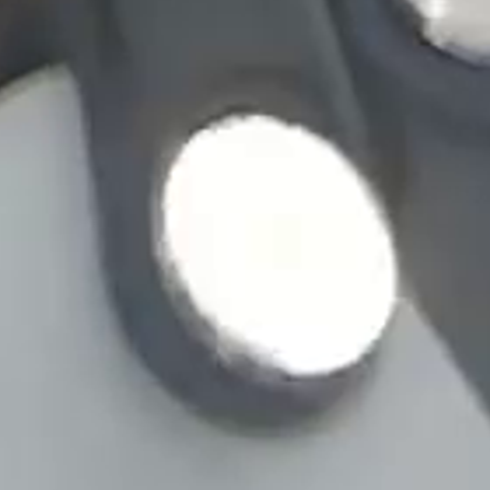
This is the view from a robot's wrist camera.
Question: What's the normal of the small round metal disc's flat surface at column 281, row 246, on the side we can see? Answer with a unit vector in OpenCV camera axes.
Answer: (0.23, -0.33, -0.92)

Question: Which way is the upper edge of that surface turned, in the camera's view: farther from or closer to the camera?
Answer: farther

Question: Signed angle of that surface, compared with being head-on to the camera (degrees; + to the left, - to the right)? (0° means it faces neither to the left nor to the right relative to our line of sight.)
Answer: -15

